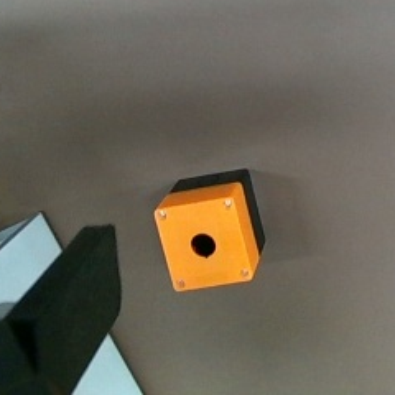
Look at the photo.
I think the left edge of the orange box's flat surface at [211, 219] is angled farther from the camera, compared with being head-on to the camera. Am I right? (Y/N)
Y

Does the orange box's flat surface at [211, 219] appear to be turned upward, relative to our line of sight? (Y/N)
N

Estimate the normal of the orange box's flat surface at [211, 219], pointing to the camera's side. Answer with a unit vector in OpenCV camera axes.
(-0.26, 0.41, -0.87)

